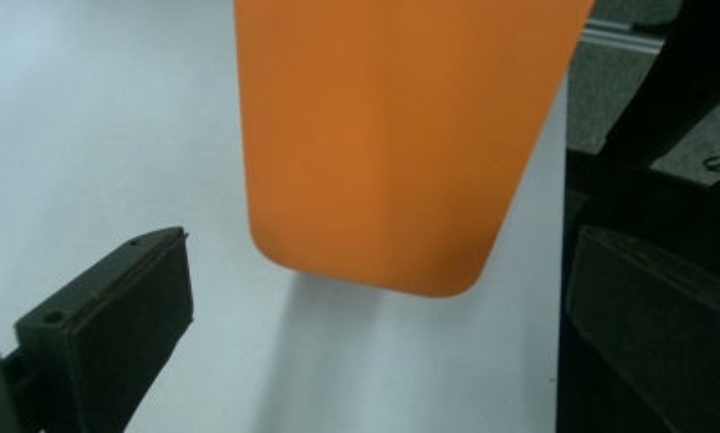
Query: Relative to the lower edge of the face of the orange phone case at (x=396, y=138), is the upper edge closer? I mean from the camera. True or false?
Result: True
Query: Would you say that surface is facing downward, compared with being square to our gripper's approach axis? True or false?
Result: True
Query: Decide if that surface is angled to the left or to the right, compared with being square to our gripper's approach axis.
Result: Left
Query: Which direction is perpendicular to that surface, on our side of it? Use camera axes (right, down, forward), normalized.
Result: [-0.15, 0.59, -0.79]
